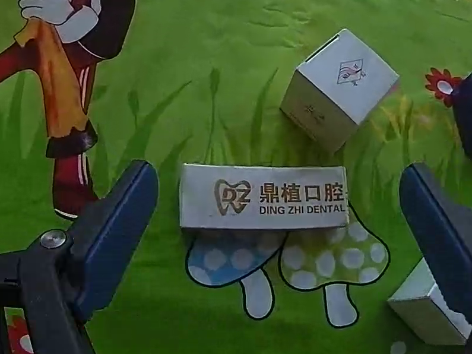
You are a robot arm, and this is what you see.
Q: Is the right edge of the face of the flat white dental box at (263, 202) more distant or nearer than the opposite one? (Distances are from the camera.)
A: more distant
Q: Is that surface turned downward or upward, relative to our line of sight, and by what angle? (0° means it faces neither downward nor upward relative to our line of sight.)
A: 8° upward
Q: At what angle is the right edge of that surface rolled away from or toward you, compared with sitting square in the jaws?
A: 11° away from me
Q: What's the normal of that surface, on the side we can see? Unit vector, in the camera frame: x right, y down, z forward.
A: x=0.10, y=-0.20, z=-0.97
